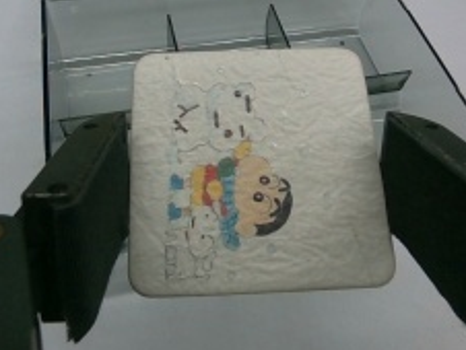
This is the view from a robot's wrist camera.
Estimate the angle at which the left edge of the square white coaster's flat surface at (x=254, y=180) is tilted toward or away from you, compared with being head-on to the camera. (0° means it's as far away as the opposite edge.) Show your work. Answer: Normal (right, down, forward): x=0.05, y=-0.21, z=-0.98
Result: toward by 5 degrees
